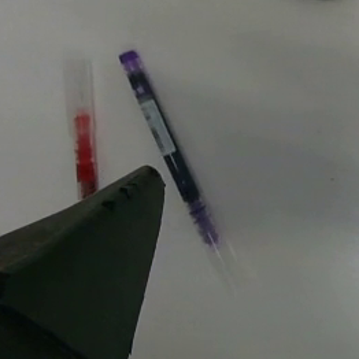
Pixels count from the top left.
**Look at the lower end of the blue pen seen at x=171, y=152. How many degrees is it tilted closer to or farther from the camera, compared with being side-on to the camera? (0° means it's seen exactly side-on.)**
3 degrees farther from the camera.

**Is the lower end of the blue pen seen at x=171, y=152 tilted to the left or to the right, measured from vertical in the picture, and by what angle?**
24 degrees to the right.

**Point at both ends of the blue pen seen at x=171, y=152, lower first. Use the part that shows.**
x=217, y=252 and x=126, y=52

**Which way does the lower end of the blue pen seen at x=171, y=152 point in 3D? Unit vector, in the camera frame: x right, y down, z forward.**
[0.42, 0.90, 0.09]

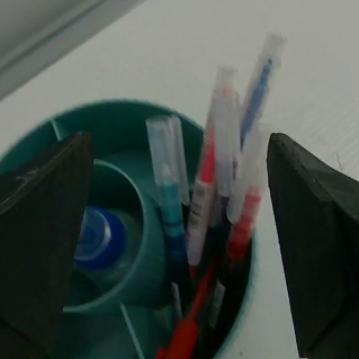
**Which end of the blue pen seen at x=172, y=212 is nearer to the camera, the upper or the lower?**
The upper end.

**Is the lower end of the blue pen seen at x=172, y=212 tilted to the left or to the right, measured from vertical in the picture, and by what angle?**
6 degrees to the right.

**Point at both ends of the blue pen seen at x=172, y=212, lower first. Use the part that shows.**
x=183, y=317 and x=163, y=116

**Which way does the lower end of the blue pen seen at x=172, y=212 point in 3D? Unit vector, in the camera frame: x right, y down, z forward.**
[0.09, 0.90, 0.42]

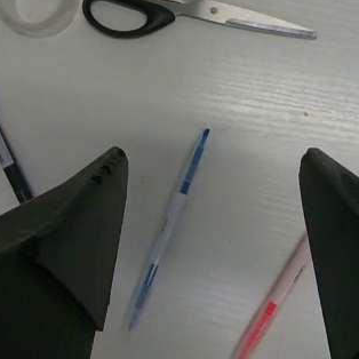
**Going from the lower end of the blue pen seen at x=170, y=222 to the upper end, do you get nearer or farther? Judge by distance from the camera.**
Nearer.

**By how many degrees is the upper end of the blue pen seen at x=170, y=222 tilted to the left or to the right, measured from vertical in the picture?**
22 degrees to the right.

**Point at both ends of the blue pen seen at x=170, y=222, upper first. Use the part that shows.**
x=208, y=128 and x=128, y=329

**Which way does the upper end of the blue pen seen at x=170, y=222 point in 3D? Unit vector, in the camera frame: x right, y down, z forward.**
[0.37, -0.92, -0.15]

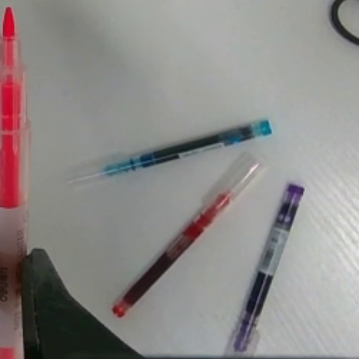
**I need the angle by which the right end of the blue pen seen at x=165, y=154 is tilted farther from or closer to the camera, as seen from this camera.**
13 degrees closer to the camera.

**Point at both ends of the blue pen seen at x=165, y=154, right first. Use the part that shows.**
x=271, y=127 and x=68, y=179

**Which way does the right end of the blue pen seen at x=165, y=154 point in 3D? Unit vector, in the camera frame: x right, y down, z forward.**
[0.95, -0.23, -0.21]

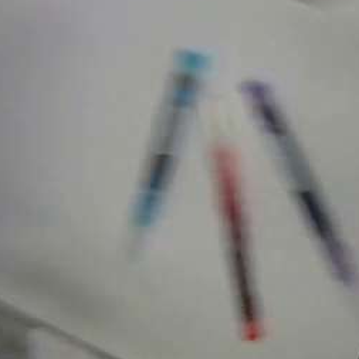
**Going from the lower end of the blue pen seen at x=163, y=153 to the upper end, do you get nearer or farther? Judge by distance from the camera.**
Nearer.

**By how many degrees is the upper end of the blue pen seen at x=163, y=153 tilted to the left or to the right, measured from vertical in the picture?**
17 degrees to the right.

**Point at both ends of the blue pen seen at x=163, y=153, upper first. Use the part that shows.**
x=195, y=52 and x=133, y=253

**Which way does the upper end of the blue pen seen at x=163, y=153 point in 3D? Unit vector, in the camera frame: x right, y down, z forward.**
[0.28, -0.82, -0.49]

